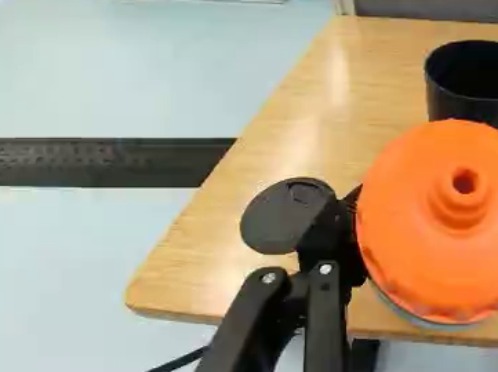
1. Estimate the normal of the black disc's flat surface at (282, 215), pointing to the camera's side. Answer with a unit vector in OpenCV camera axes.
(-0.35, -0.65, -0.67)
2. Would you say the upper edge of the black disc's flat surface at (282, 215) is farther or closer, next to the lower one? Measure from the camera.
farther
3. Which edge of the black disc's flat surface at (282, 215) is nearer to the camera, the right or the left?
the right edge
